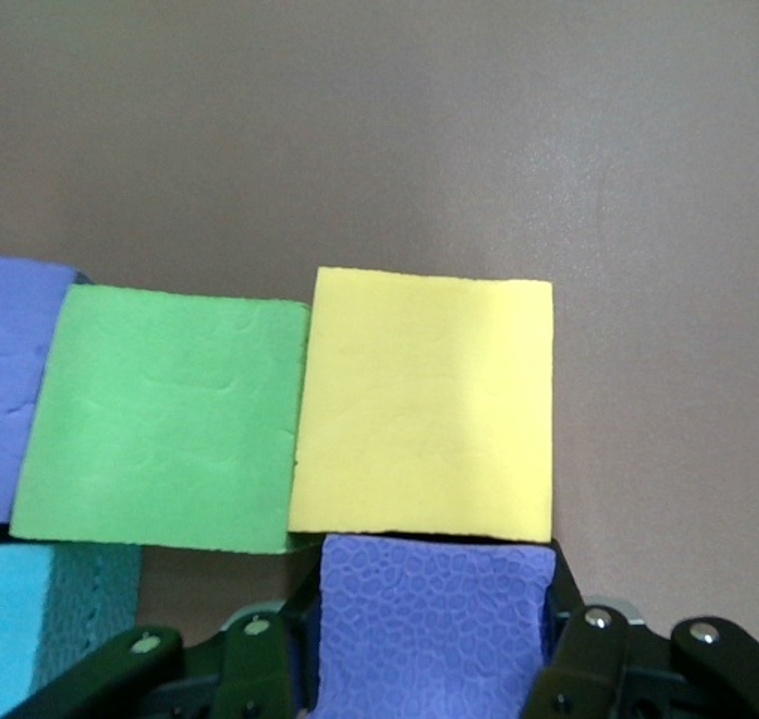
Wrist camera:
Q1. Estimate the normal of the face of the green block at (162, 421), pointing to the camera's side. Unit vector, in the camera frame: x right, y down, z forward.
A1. x=-0.09, y=-0.23, z=-0.97

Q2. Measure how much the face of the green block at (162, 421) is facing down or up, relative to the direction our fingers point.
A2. 20 deg up.

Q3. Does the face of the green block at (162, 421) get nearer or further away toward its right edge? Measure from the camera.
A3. Nearer.

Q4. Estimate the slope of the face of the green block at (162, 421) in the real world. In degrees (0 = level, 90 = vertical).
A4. 2 deg.

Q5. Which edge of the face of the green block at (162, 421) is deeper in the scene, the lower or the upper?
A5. Upper.

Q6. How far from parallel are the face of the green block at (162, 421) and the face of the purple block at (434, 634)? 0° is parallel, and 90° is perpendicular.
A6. 2 deg.

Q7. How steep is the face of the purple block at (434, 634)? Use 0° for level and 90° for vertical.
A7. 1 deg.

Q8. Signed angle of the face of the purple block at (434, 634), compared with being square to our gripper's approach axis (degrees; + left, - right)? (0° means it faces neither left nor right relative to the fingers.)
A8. -3

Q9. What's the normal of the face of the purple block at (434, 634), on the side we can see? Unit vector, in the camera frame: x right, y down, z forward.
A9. x=-0.11, y=-0.23, z=-0.97

